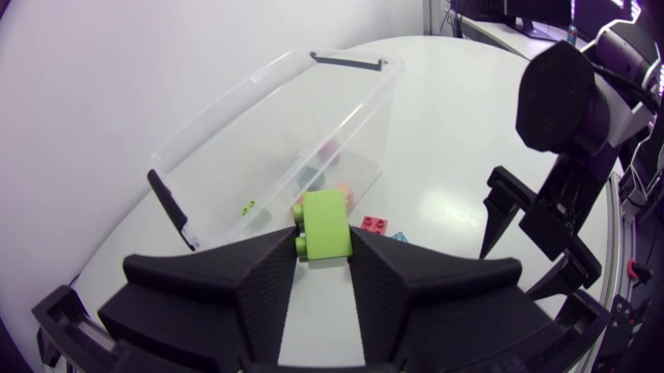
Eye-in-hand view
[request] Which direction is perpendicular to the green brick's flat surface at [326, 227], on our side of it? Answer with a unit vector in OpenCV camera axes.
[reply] (0.05, -0.36, -0.93)
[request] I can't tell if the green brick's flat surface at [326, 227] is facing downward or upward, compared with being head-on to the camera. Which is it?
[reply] Up
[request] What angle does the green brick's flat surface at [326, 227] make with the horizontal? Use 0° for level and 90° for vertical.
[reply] 21°
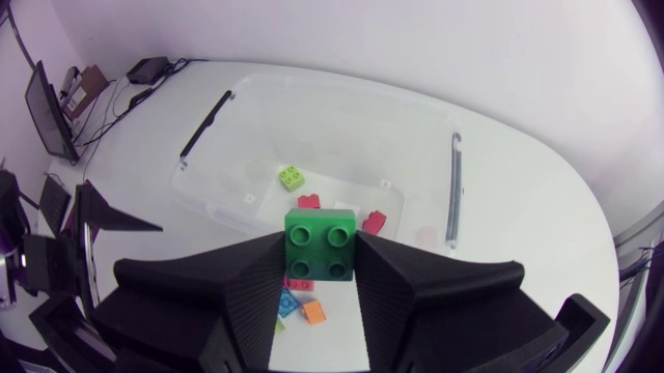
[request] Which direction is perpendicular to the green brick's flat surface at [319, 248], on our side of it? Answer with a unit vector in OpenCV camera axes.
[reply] (0.02, 0.11, -0.99)
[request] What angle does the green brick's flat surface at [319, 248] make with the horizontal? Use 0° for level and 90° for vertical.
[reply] 34°
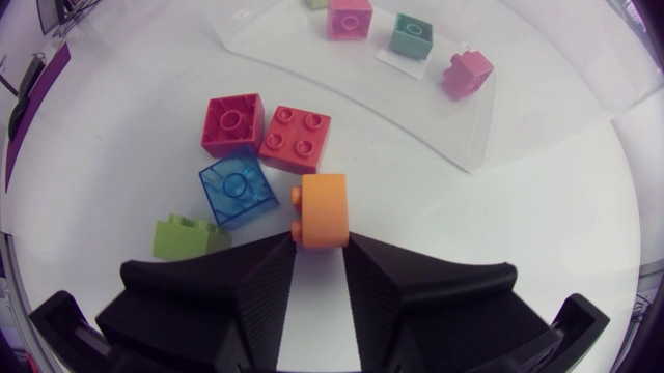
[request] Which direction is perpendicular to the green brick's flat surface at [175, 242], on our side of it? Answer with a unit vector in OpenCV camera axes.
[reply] (0.07, -0.26, -0.96)
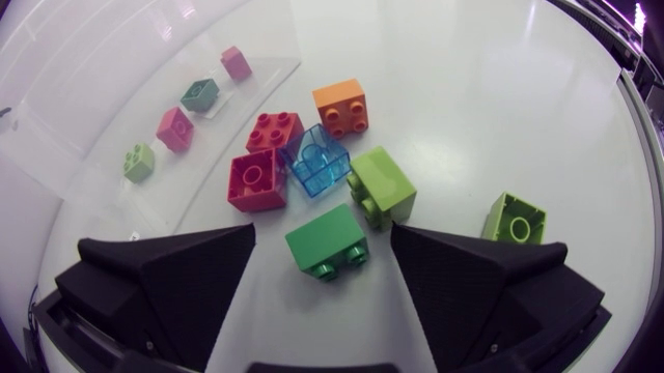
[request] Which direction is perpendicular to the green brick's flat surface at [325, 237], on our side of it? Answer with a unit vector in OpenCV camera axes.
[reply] (-0.18, -0.47, -0.86)
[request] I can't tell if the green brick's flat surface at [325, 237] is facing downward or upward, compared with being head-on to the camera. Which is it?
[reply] Up
